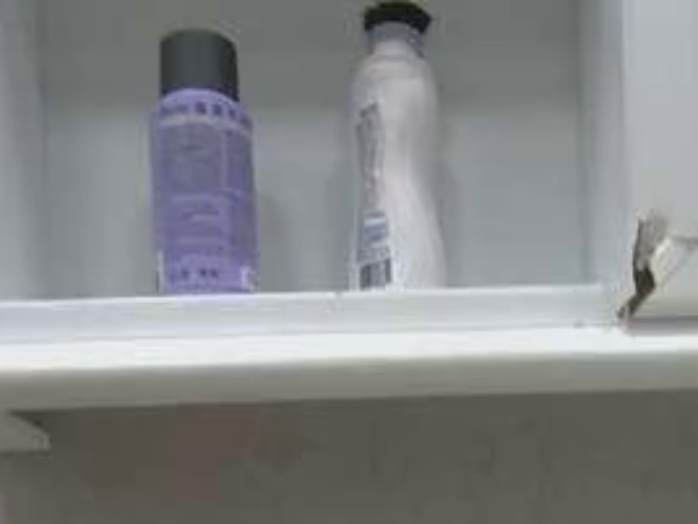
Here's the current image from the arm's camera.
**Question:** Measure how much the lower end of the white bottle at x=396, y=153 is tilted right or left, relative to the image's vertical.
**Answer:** right by 1°

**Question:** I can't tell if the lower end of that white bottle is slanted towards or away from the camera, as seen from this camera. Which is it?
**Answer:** towards

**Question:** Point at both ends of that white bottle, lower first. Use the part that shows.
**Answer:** x=398, y=287 and x=395, y=3

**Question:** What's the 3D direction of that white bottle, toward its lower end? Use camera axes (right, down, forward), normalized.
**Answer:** x=0.00, y=0.93, z=-0.36

